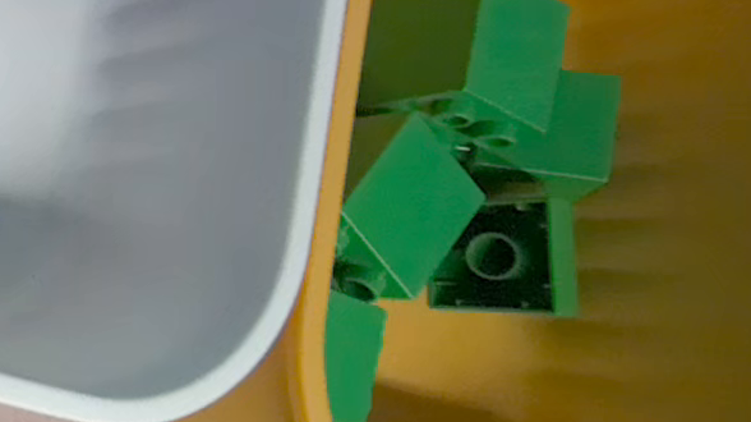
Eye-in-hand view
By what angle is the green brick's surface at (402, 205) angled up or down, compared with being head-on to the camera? 4° up.
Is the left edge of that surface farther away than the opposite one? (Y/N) N
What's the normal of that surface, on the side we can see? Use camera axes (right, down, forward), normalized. [0.77, -0.04, -0.64]
